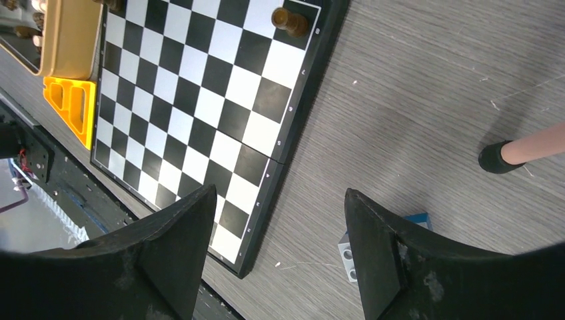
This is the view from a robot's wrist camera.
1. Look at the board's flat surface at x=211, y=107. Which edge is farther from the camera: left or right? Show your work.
Normal (right, down, forward): [-0.47, 0.18, -0.86]
Result: the left edge
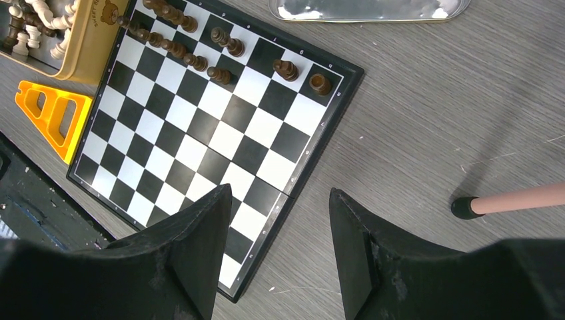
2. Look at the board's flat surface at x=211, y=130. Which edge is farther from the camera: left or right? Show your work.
Normal (right, down, forward): [-0.28, 0.07, -0.96]
Result: the left edge
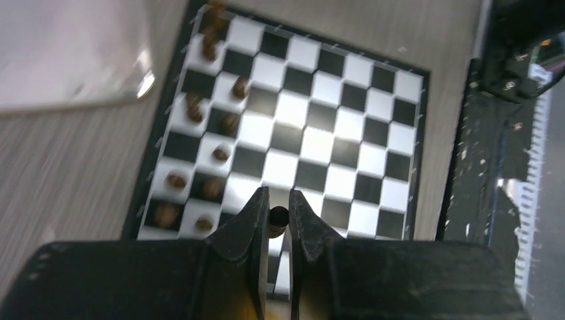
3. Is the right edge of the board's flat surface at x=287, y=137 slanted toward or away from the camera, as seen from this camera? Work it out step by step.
Normal (right, down, forward): [0.23, -0.15, -0.96]
Result: away from the camera
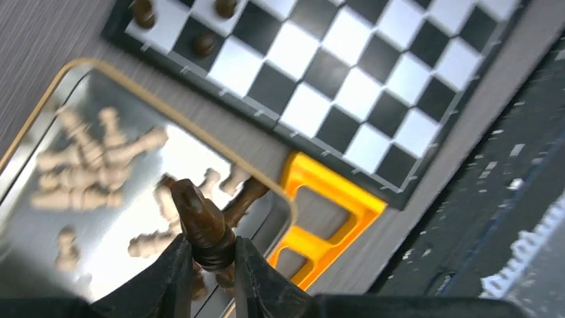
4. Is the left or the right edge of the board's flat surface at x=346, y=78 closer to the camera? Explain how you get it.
Normal (right, down, forward): [0.33, 0.11, -0.94]
Result: the left edge
